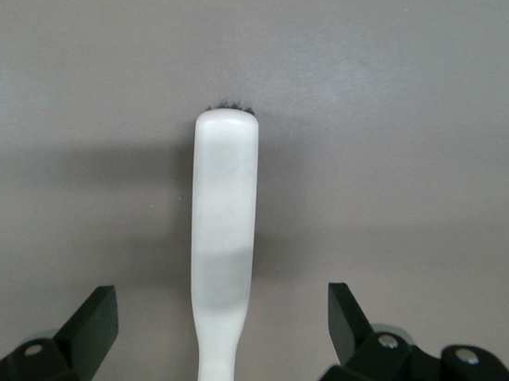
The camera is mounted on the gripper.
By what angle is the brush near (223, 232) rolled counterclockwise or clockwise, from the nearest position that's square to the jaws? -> 4° CW
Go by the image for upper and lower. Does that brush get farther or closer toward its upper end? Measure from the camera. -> closer
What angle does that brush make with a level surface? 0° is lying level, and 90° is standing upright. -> 1°
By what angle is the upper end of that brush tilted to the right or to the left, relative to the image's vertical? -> 3° right
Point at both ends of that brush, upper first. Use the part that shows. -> (230, 103) and (216, 380)
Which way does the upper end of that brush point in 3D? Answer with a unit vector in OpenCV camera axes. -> x=0.06, y=-0.98, z=-0.18
